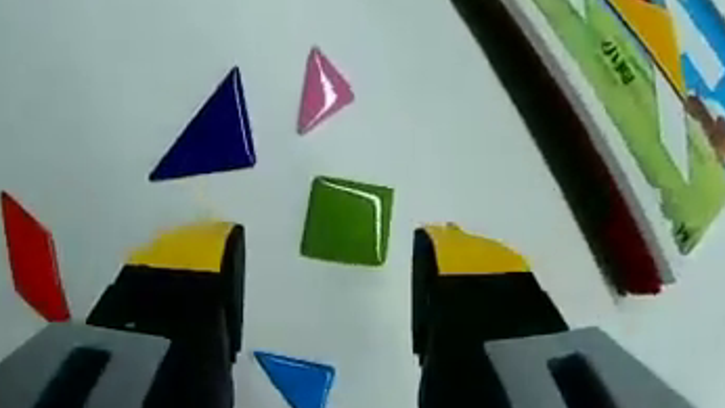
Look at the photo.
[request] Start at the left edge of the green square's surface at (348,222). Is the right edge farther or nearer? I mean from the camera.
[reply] farther
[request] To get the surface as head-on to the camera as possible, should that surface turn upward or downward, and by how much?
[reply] turn it 6 deg down
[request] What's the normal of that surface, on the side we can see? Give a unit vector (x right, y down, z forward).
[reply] x=0.20, y=-0.15, z=-0.97
